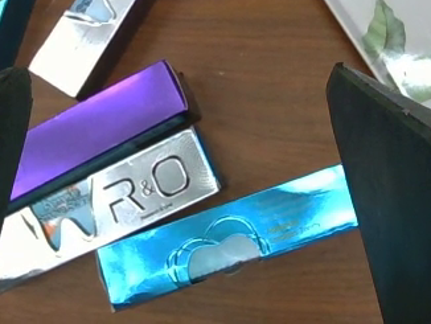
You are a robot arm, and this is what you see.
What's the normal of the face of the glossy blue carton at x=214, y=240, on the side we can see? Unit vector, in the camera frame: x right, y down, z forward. x=-0.13, y=-0.02, z=-0.99
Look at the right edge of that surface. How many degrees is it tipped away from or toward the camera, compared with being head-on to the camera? toward the camera by 8 degrees
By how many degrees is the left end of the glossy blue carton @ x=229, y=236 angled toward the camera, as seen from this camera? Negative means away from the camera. -9
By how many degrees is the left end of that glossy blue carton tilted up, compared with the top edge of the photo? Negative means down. -20
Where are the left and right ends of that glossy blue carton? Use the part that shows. x=102, y=281 and x=352, y=192
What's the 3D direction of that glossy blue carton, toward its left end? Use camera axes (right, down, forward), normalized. x=-0.93, y=0.34, z=0.12
